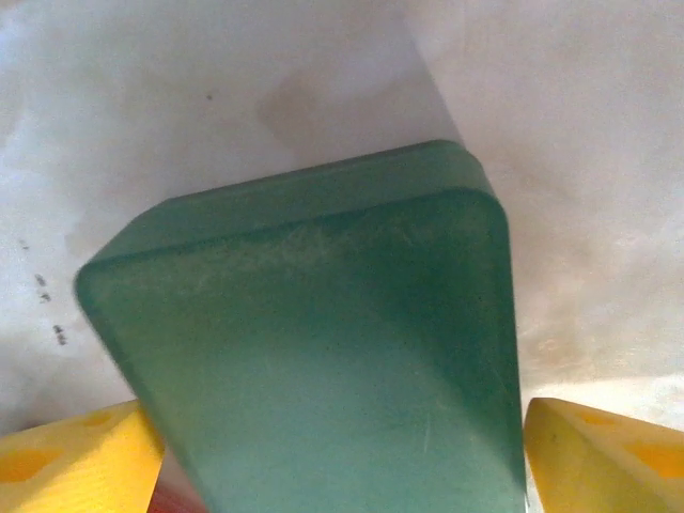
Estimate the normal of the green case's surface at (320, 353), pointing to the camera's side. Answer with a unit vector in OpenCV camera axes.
[-0.05, 0.44, -0.90]
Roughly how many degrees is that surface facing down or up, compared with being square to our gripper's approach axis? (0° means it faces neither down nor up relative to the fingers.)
down by 1°
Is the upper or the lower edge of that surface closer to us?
the upper edge
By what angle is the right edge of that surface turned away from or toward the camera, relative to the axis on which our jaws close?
toward the camera by 3°
